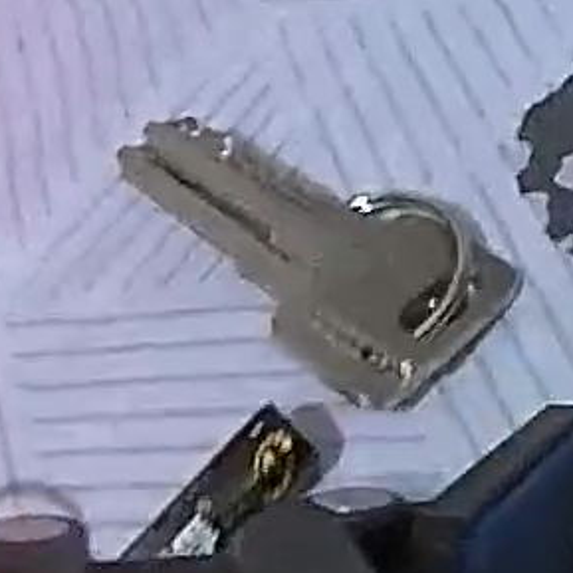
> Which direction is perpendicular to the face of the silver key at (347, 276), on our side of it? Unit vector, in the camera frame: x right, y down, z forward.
[-0.33, -0.60, -0.73]
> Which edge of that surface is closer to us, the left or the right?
Right
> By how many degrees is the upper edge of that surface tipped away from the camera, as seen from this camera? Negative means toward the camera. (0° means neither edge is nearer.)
39
